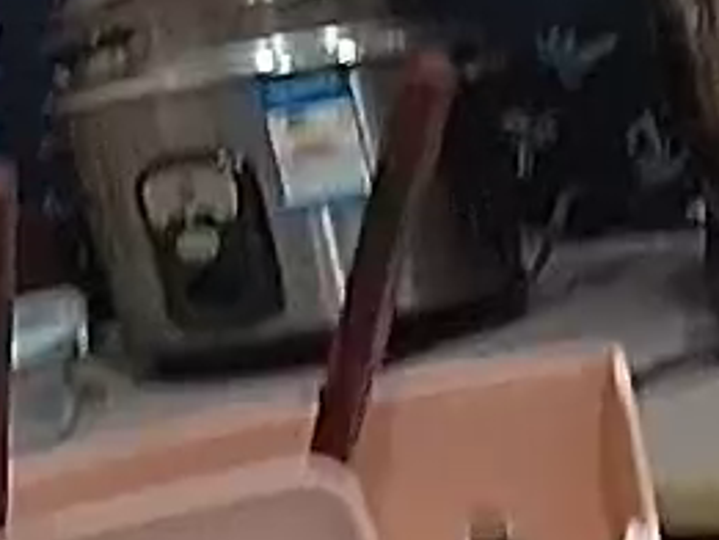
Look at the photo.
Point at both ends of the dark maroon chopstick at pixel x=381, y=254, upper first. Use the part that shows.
x=434, y=51 and x=328, y=460
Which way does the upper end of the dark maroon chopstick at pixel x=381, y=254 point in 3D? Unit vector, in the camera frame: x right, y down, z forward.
[0.23, -0.95, -0.21]
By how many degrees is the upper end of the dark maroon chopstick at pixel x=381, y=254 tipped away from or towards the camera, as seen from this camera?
towards by 11°
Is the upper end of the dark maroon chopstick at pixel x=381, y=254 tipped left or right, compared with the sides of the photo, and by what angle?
right by 15°
